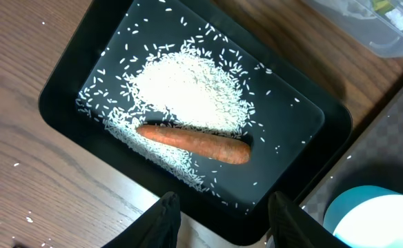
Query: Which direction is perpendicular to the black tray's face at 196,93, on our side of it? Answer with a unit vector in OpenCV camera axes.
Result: [-0.10, 0.18, -0.98]
